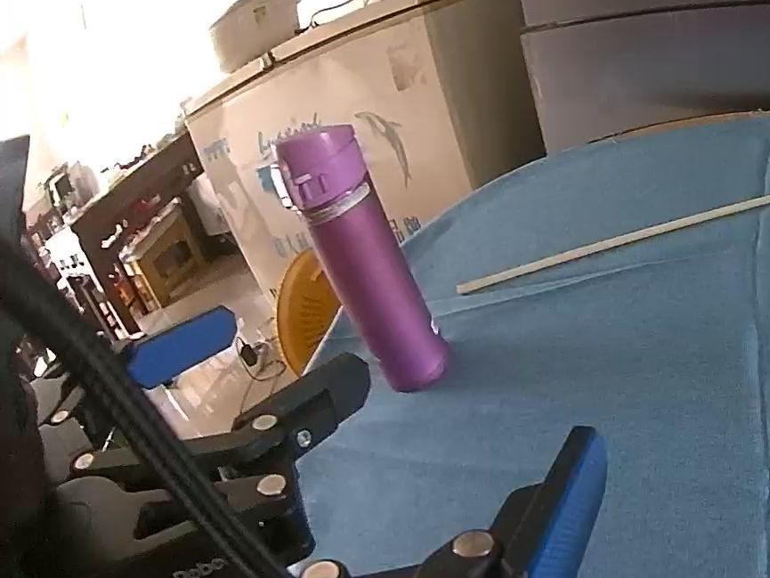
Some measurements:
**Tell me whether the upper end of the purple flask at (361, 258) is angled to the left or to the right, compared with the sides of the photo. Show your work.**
Ends: upper (309, 122); lower (426, 387)
Result: Left.

